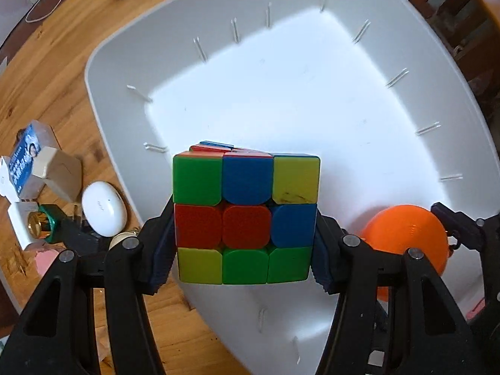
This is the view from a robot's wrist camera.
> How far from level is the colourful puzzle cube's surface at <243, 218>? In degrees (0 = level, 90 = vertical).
12 deg
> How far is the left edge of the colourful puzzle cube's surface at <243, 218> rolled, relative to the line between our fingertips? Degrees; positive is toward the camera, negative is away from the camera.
0
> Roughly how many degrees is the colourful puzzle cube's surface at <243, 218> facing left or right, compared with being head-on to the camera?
right by 2 deg
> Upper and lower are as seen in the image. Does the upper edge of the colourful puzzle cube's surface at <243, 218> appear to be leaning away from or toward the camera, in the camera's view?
toward
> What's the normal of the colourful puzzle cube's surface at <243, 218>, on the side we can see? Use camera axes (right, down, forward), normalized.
[0.07, 0.21, -0.98]
